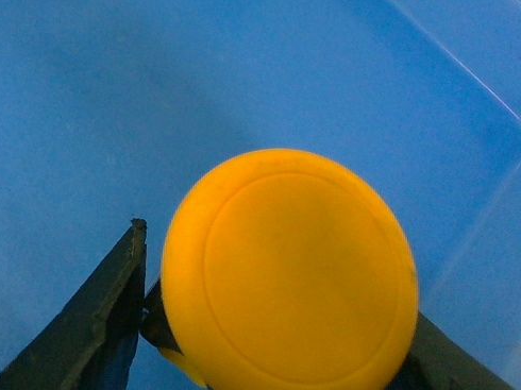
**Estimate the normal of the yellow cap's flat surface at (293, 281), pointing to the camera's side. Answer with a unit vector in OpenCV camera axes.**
[0.21, -0.23, -0.95]

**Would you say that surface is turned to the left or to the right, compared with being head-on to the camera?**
Right

